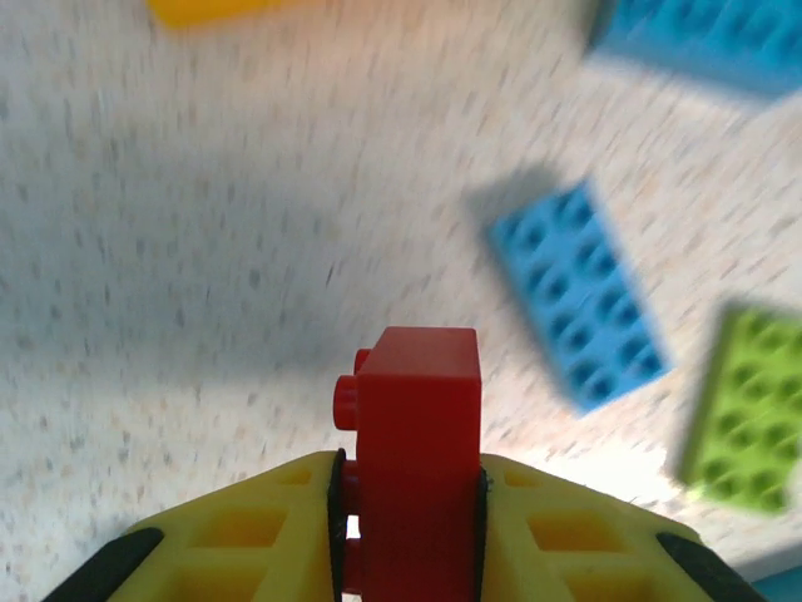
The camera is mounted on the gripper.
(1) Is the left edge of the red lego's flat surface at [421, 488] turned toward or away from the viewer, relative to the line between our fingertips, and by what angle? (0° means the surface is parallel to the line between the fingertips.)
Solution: 6° away from the viewer
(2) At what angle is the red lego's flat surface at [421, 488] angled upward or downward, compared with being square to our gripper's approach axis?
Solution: 21° upward
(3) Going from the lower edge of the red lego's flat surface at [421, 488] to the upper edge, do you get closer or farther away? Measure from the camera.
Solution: closer
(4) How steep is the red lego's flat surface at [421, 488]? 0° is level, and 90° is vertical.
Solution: 9°
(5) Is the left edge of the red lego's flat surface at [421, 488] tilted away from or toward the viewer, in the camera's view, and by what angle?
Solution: 5° away from the viewer
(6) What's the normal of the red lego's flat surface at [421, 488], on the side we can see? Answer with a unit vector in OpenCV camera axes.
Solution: (-0.12, 0.10, -0.99)
